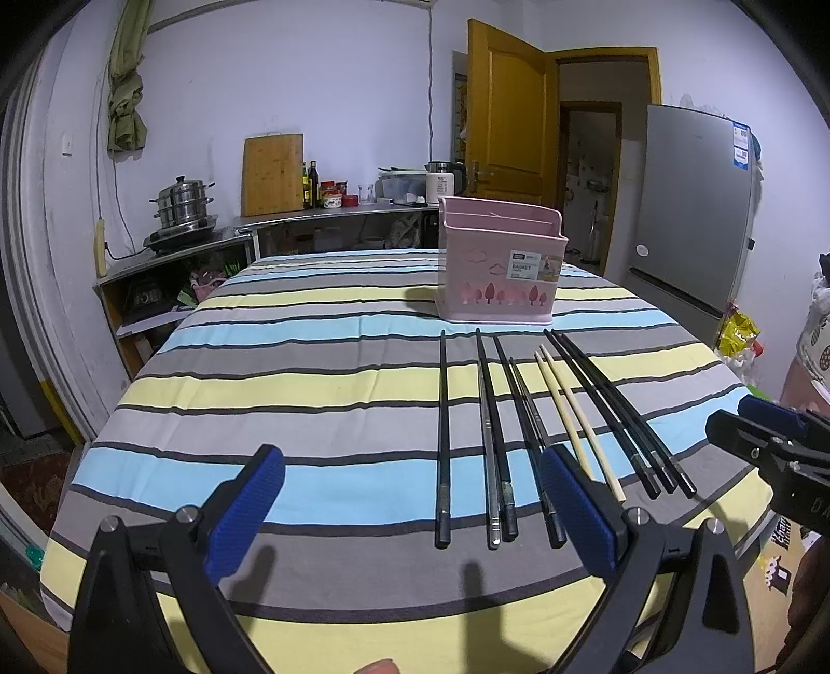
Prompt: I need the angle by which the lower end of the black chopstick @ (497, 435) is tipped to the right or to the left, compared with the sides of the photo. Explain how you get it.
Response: Ends: lower (513, 540); upper (476, 329)
Result: Right by 10 degrees.

